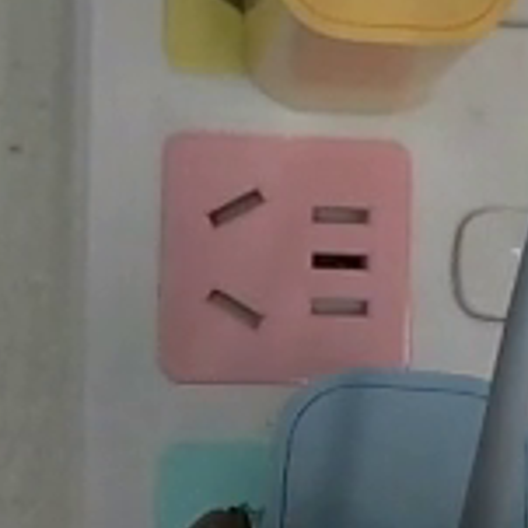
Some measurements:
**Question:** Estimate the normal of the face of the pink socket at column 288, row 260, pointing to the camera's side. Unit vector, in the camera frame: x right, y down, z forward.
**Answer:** (0.06, -0.08, -0.99)

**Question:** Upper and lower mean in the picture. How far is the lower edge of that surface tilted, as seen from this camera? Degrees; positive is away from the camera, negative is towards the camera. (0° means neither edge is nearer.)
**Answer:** -5

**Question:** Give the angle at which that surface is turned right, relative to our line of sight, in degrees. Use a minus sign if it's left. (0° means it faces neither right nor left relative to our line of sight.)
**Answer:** 5

